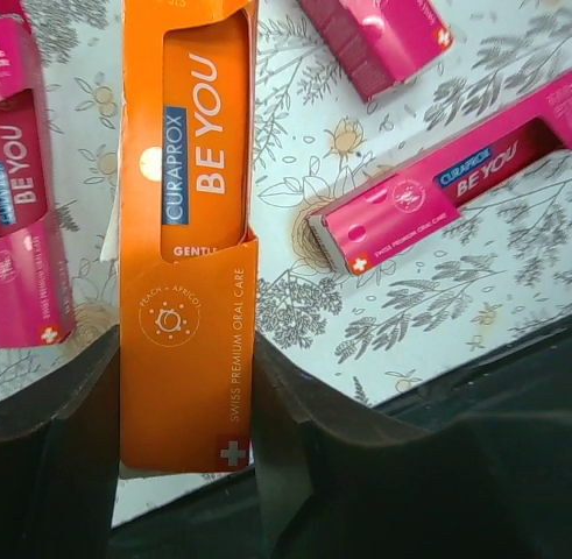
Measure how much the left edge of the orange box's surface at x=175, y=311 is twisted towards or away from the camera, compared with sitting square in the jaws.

Towards by 2°.

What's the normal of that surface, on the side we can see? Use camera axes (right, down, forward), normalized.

[0.23, 0.03, -0.97]

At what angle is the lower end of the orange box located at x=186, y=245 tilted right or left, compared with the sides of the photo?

0°.

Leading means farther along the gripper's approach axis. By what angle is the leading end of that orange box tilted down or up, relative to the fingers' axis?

Up by 39°.

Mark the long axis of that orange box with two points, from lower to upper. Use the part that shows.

x=184, y=472 and x=187, y=0

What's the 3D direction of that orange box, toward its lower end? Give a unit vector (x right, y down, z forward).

[0.00, 1.00, -0.03]

